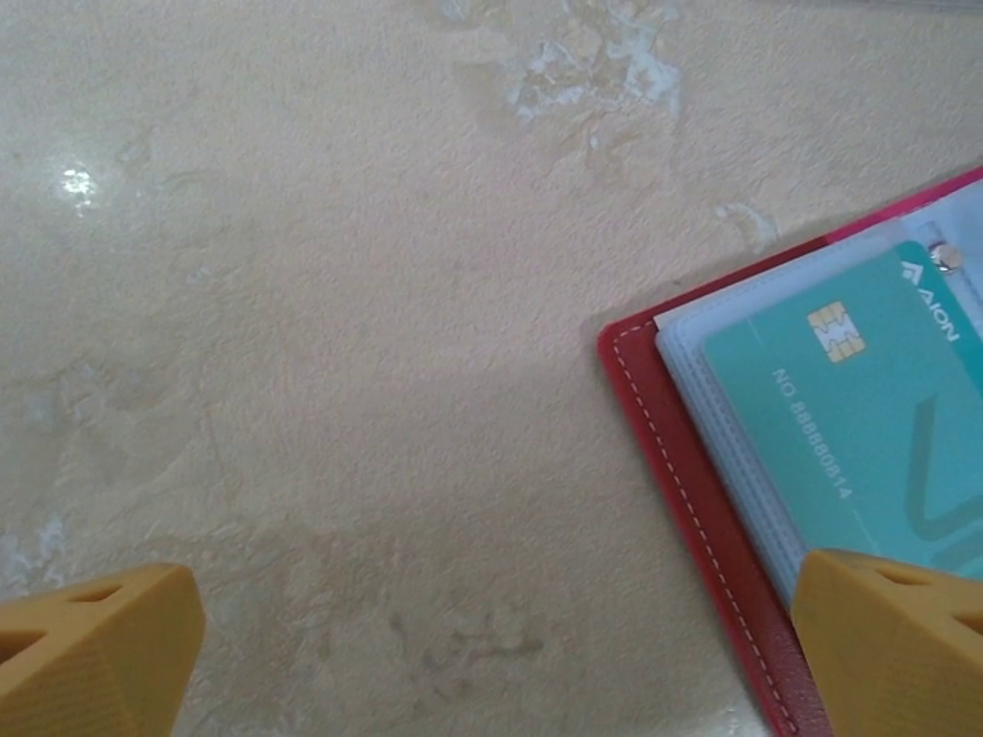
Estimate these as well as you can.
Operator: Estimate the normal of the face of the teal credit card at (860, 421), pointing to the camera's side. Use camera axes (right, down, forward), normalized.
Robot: (0.03, -0.17, -0.98)
